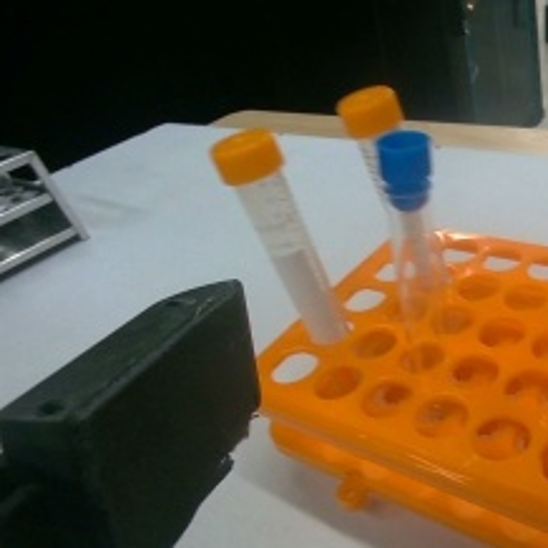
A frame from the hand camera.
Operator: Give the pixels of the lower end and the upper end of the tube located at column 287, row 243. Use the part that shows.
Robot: column 334, row 342 and column 234, row 134
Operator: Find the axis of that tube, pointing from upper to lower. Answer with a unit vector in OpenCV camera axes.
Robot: x=0.39, y=0.80, z=0.46
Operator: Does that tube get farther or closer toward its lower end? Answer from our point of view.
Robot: farther
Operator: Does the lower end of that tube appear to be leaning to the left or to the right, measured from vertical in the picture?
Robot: to the right
